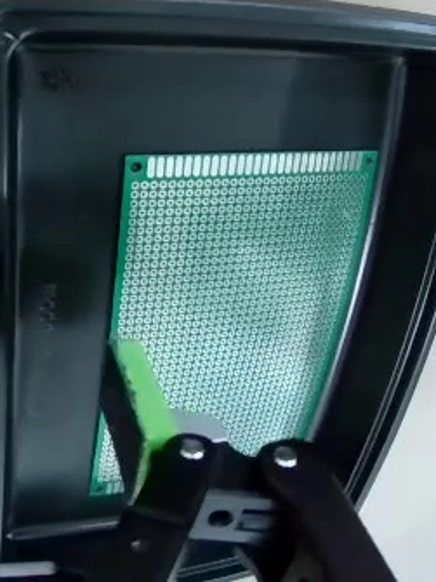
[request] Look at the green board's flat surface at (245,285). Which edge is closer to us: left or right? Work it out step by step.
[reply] Normal (right, down, forward): x=0.40, y=0.49, z=-0.77
Result: Left.
